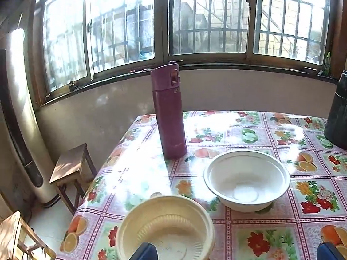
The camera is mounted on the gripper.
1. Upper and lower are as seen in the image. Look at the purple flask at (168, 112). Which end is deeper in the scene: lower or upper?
The lower end.
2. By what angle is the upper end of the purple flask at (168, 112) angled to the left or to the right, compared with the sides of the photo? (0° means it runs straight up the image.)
To the left by 9°.
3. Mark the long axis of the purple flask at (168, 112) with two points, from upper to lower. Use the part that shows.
(162, 65) and (177, 159)
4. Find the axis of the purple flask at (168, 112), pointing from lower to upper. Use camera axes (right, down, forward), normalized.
x=-0.17, y=-0.88, z=-0.45
